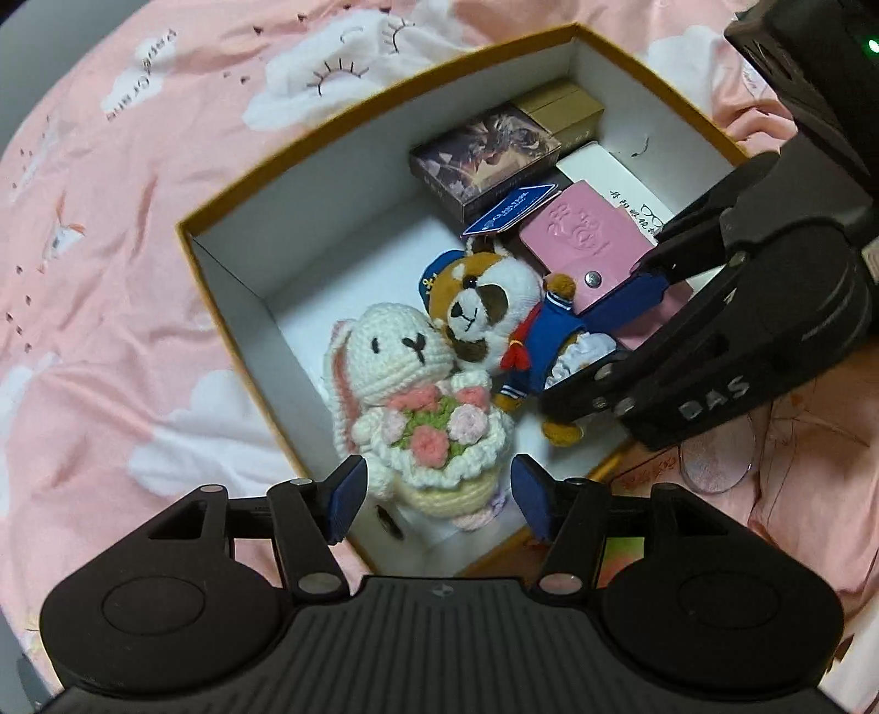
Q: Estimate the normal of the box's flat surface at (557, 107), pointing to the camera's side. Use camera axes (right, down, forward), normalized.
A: [-0.05, -0.17, -0.98]
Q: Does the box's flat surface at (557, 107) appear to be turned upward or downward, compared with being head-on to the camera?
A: upward
